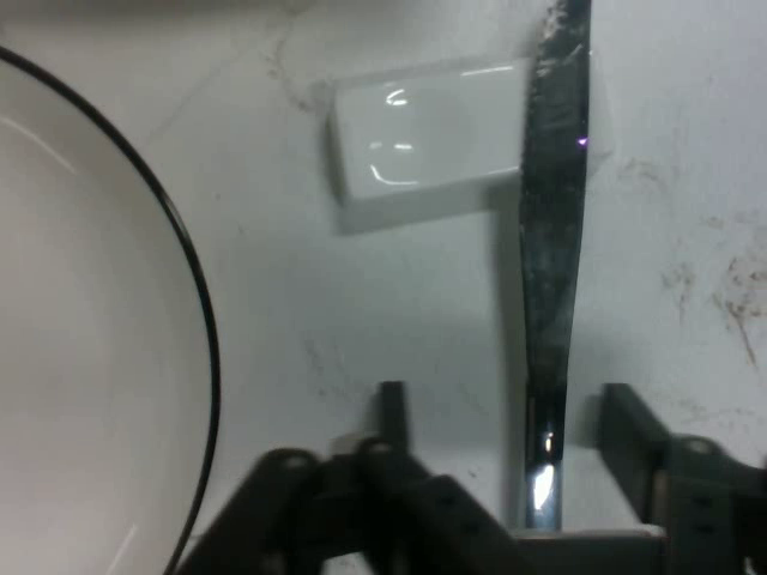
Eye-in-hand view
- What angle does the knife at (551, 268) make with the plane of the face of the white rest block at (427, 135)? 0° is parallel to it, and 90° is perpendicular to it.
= 8 degrees
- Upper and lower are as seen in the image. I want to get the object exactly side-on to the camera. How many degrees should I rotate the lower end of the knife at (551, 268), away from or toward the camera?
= turn it 3 degrees toward the camera
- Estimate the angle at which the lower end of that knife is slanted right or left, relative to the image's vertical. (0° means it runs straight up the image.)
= 2 degrees left
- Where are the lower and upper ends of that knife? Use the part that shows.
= (541, 529) and (563, 0)
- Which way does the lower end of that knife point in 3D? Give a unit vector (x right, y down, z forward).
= x=-0.02, y=1.00, z=0.07
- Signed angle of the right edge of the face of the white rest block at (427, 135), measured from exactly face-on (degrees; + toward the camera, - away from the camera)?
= -8
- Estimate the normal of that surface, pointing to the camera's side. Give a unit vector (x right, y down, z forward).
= x=0.07, y=-0.06, z=-1.00
